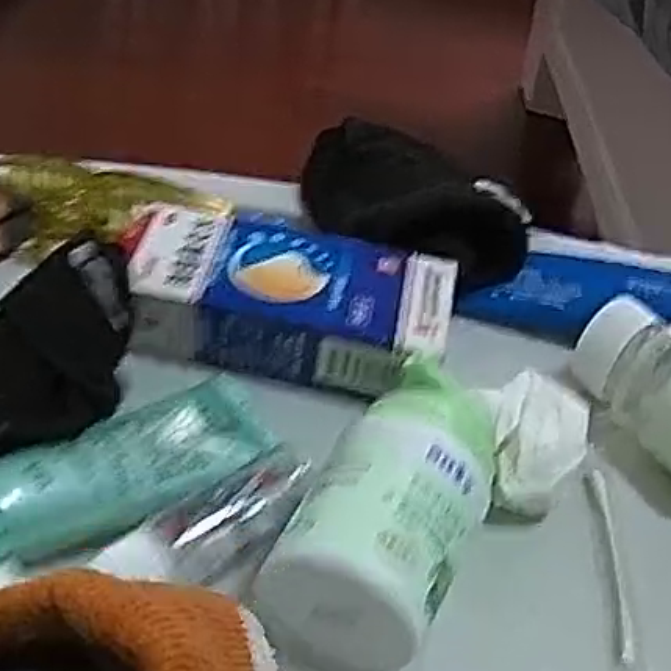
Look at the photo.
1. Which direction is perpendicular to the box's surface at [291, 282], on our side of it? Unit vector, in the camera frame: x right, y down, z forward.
[0.13, -0.71, -0.69]
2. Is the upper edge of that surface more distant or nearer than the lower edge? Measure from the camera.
More distant.
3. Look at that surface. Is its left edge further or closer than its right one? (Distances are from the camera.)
Closer.
